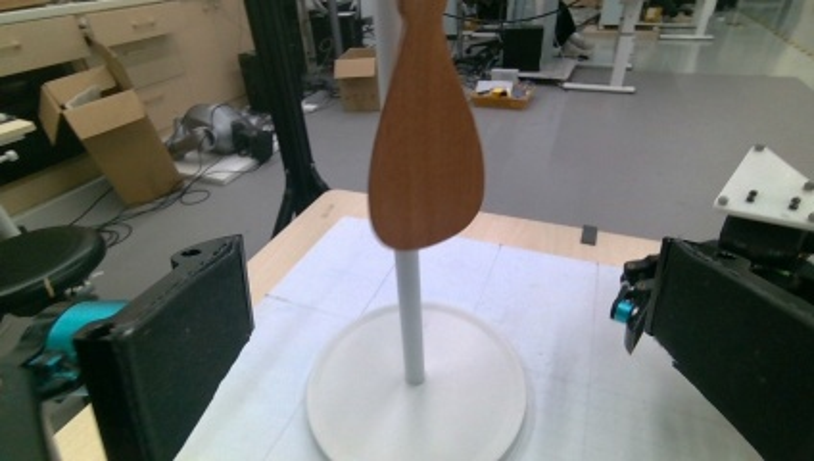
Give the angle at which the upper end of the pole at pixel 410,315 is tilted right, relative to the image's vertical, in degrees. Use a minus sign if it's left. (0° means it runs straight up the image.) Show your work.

Ends: upper 406,250; lower 416,385
Result: -4

